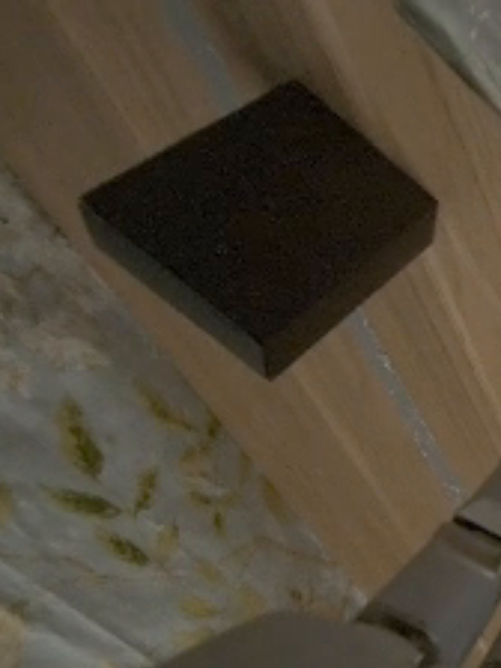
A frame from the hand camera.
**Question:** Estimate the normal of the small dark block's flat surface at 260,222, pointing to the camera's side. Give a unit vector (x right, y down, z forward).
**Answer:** (-0.06, -0.60, -0.79)

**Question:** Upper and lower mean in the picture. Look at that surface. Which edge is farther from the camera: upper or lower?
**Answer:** upper

